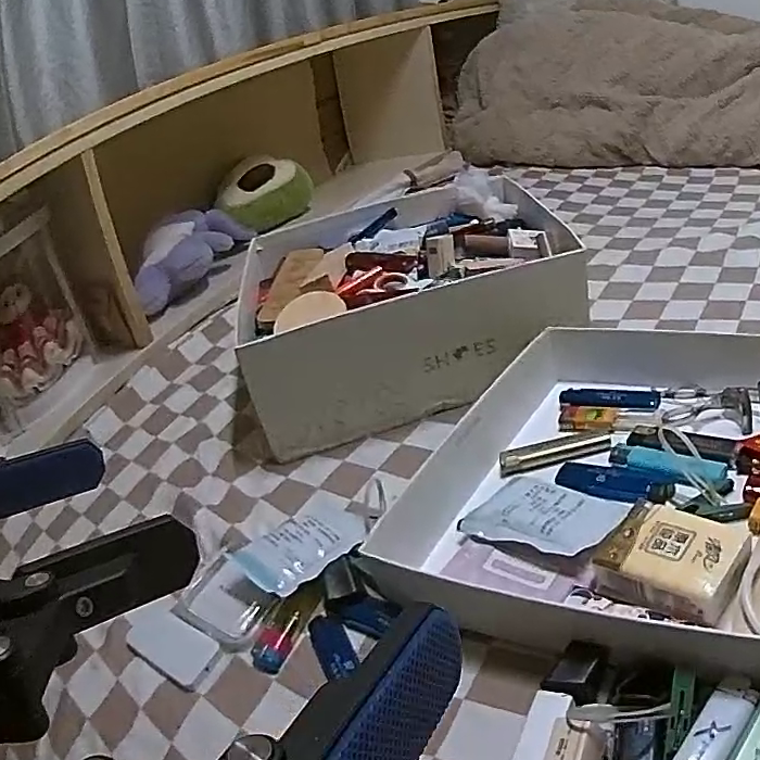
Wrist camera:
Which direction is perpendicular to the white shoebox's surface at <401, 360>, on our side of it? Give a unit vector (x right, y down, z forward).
x=0.14, y=0.48, z=-0.86

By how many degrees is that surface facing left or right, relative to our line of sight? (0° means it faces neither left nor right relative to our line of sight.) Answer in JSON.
{"direction": "right", "degrees": 11}

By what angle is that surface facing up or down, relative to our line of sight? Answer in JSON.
{"direction": "down", "degrees": 28}

